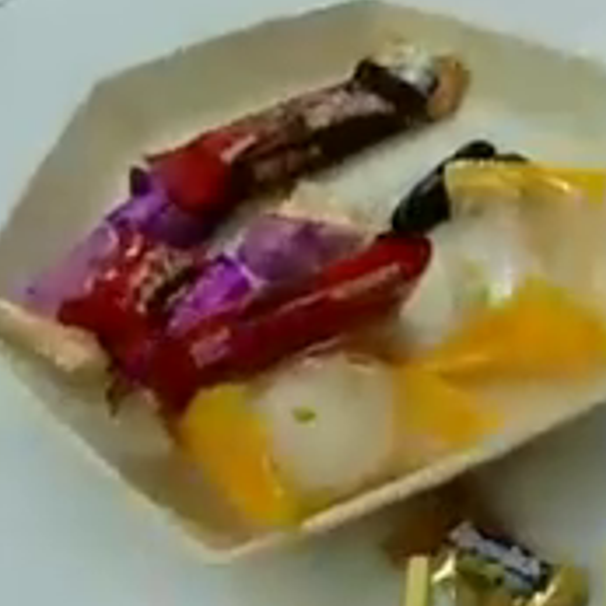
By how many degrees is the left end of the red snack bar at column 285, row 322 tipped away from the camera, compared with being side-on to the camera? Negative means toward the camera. -21
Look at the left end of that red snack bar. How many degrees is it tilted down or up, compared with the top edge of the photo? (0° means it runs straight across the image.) 24° down
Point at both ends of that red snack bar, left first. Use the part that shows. column 139, row 390 and column 435, row 257
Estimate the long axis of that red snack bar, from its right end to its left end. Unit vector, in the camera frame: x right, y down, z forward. x=-0.85, y=0.36, z=-0.37
